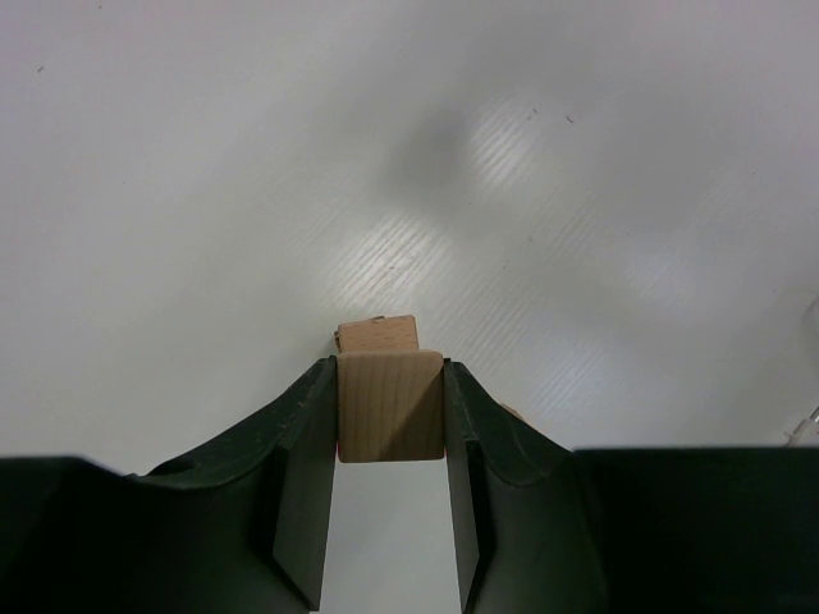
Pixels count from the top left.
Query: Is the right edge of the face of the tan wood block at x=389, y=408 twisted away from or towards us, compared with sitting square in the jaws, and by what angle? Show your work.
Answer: Normal (right, down, forward): x=0.07, y=-0.05, z=-1.00
Line between the fingertips: x=1.00, y=-0.01, z=-0.01
Result: away from us by 4 degrees
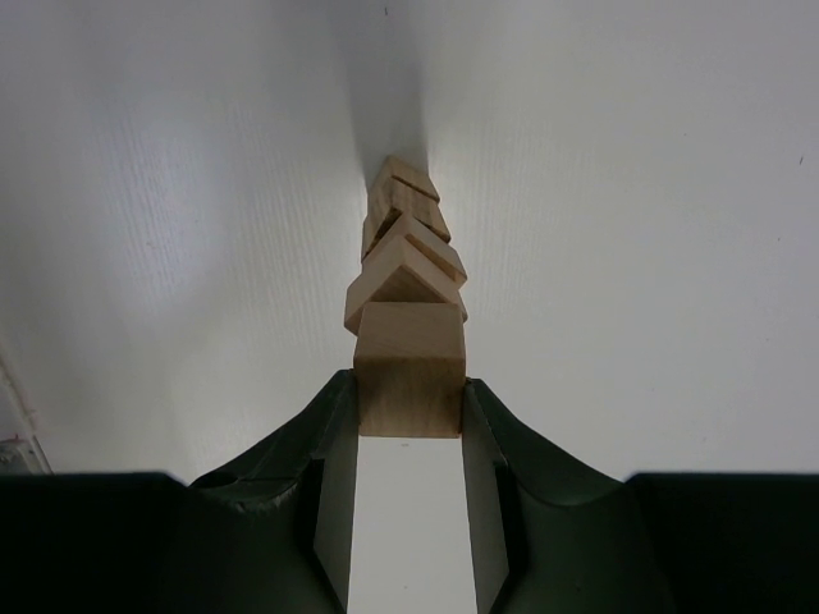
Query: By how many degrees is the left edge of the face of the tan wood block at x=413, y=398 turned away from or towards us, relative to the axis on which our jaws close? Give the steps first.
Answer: Normal (right, down, forward): x=0.02, y=0.45, z=-0.89
Line between the fingertips: x=1.00, y=-0.01, z=-0.01
Result: towards us by 2 degrees
